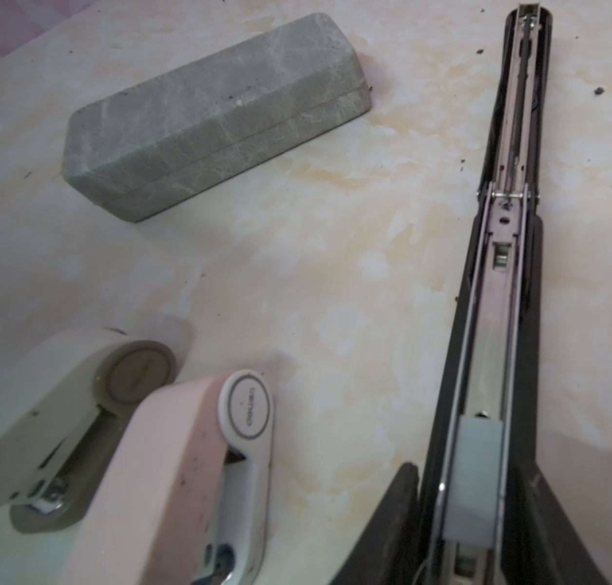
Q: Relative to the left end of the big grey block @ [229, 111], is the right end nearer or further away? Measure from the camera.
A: Nearer.
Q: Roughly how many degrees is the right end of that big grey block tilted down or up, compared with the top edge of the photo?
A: Up by 25 degrees.
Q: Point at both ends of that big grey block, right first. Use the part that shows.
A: [355, 53] and [70, 184]
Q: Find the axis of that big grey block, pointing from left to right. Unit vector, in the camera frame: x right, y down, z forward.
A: x=0.84, y=-0.49, z=-0.24
